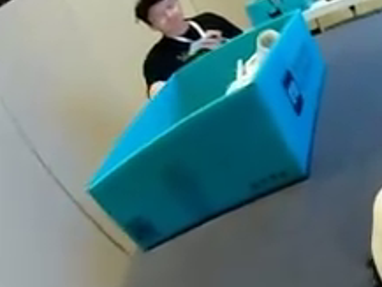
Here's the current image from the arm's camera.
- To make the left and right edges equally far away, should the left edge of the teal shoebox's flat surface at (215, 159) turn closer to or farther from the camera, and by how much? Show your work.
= Normal (right, down, forward): [-0.28, 0.55, -0.79]
Result: Turn it 16 deg closer to the camera
